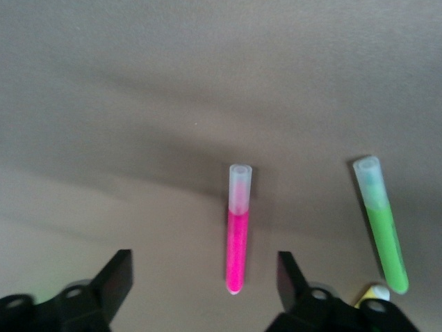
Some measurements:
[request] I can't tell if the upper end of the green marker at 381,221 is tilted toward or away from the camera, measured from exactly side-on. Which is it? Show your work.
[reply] Ends: upper 364,157; lower 401,294
Axis, lower to upper (right, down, forward): x=-0.43, y=-0.82, z=-0.38
Result: toward the camera
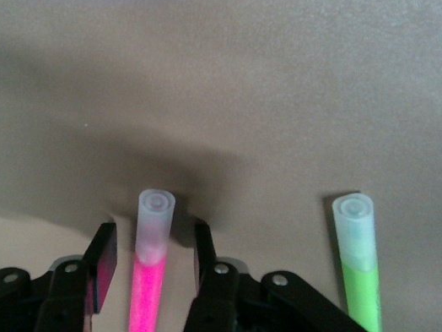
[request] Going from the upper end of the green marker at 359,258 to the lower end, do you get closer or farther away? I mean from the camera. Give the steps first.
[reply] Ends: lower 367,331; upper 352,193
Axis, upper to lower (right, down, forward): x=0.25, y=0.79, z=0.56
Result: farther away
